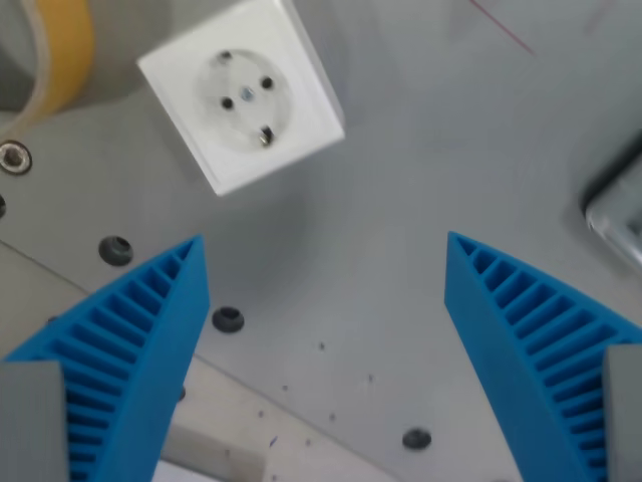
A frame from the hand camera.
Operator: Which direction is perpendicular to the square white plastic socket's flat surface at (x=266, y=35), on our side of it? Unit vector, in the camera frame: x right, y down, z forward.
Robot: x=-0.02, y=0.40, z=-0.92
